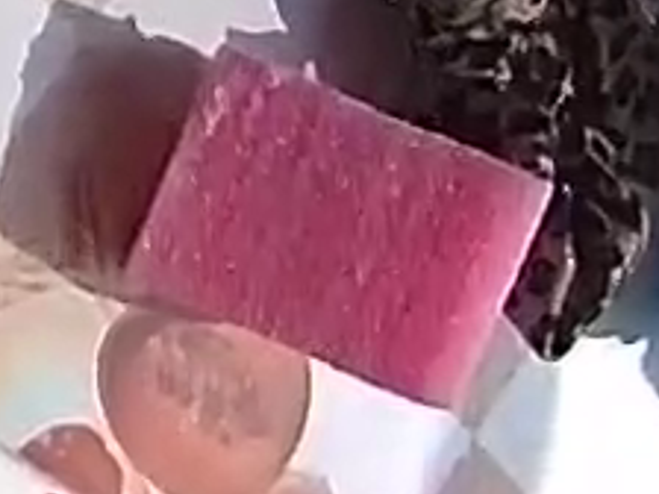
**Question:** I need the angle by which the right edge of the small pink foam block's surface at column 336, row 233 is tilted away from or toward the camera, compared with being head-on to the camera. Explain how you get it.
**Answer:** Normal (right, down, forward): [0.06, 0.11, -0.99]
Result: Away by 4°

